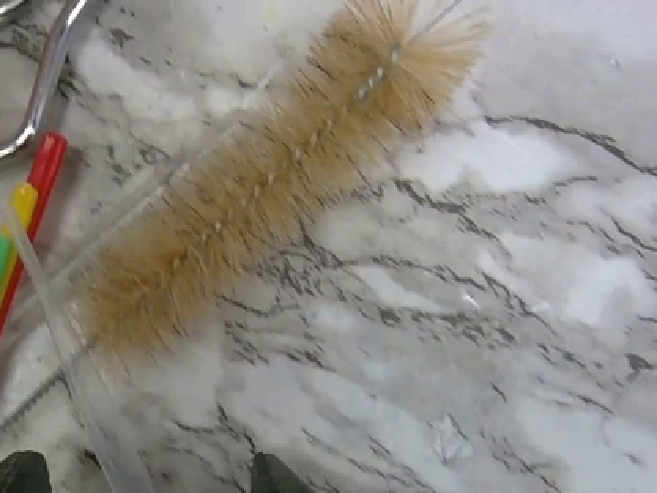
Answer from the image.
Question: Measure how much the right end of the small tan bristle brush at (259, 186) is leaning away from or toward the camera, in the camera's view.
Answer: 4 degrees away from the camera

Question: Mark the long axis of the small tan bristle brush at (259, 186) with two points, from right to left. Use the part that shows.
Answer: (467, 1) and (85, 340)

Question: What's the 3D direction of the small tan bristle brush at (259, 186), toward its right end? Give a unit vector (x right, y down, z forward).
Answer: (0.76, -0.64, 0.08)

